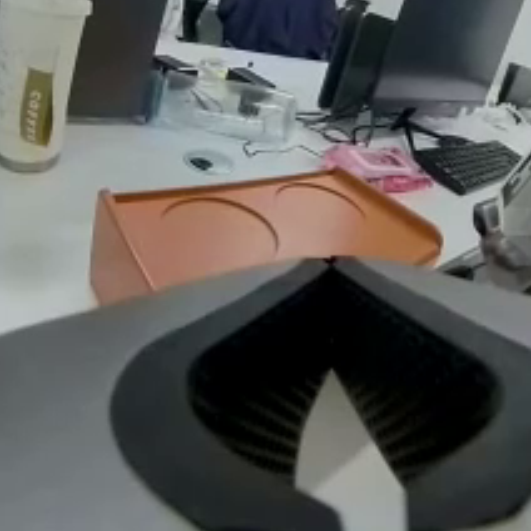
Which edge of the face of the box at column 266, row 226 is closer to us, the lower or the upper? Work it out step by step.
Normal (right, down, forward): x=0.26, y=-0.71, z=-0.65
Result: the lower edge
